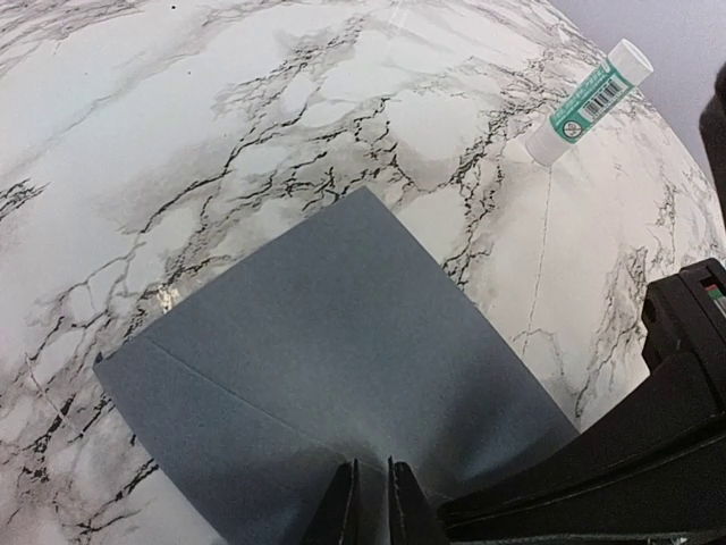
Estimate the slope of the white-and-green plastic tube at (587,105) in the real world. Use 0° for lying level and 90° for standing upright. 89°
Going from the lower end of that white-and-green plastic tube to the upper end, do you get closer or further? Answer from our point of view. Closer
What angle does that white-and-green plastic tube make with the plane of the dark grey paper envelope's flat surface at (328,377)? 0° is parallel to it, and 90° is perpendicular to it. 89°
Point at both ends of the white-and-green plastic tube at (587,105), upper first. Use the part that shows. (640,52) and (534,158)
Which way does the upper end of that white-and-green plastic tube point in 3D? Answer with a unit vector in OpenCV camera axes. [0.29, -0.39, -0.87]
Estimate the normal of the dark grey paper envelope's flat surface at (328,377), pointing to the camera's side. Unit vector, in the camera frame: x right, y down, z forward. [0.30, -0.40, -0.87]
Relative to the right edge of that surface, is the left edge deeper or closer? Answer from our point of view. Closer
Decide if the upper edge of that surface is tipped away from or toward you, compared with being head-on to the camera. Away
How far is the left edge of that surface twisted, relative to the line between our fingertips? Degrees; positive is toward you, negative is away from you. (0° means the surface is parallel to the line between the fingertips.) 19
